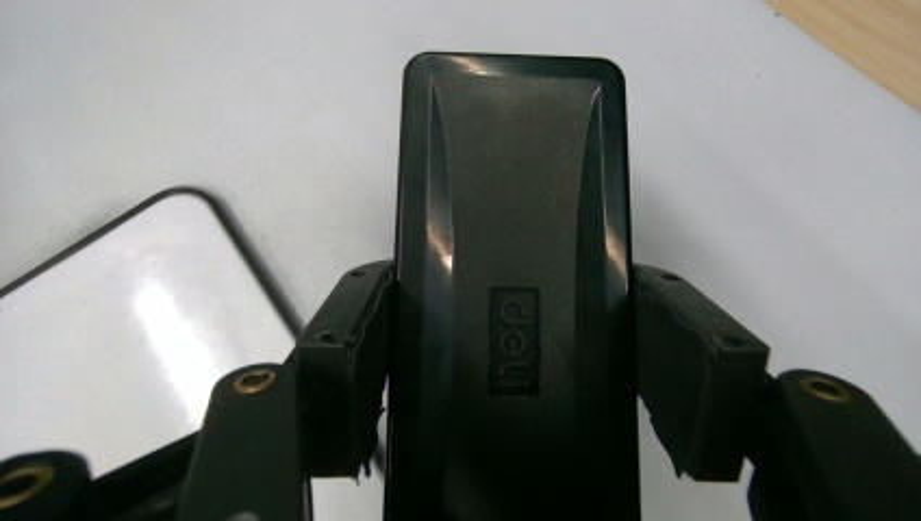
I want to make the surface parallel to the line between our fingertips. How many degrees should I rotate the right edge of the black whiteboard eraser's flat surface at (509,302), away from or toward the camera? 0°
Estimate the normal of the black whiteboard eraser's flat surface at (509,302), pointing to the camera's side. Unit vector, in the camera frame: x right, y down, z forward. [0.01, -0.15, -0.99]
